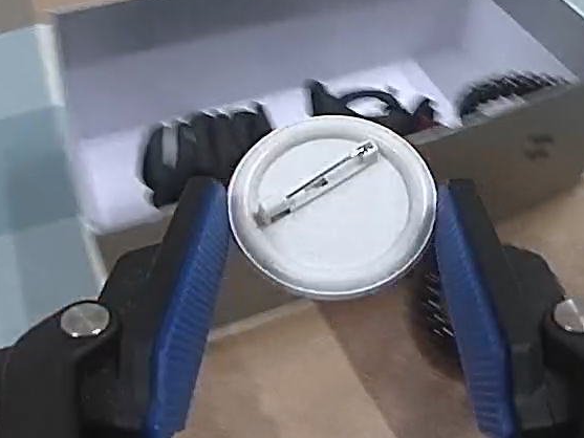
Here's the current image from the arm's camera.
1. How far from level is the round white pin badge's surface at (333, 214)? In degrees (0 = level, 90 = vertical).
16°
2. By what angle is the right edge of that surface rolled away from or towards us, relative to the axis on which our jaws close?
1° away from us
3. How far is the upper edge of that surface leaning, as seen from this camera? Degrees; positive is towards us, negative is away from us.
-22
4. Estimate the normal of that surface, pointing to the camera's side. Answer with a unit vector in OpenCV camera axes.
x=-0.02, y=-0.36, z=-0.93
